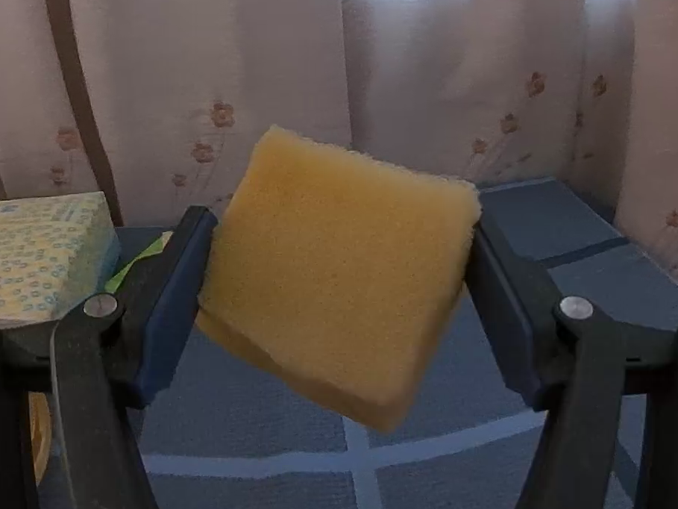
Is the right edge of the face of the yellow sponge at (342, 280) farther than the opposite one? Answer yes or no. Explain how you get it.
Normal (right, down, forward): x=-0.19, y=-0.36, z=-0.91
Result: no
